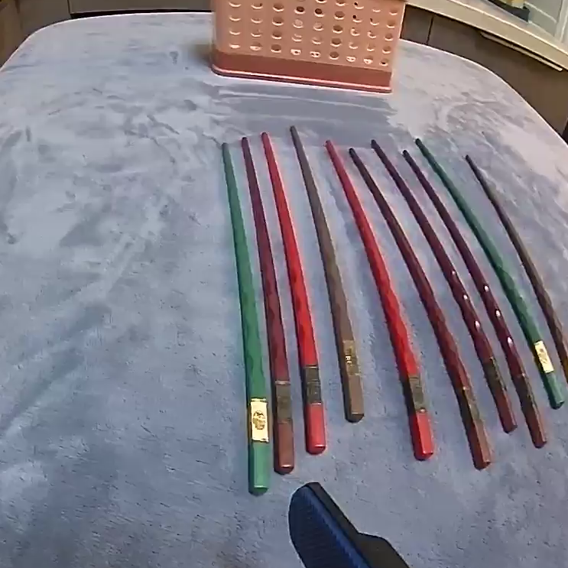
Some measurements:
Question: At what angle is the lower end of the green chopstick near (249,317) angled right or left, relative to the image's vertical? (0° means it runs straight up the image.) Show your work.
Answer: Ends: lower (261,494); upper (223,143)
Result: 6° right

